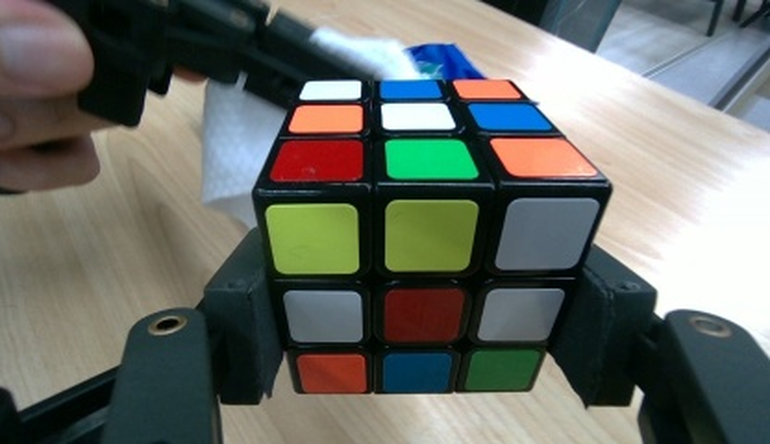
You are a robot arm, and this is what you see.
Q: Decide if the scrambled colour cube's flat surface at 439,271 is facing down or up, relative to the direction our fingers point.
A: down
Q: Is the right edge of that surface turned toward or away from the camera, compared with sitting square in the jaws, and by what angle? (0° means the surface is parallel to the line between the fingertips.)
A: 1 deg away from the camera
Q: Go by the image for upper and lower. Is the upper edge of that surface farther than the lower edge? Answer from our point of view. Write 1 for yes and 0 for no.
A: 0
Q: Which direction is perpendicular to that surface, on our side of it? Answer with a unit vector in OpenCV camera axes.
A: [0.04, 0.54, -0.84]
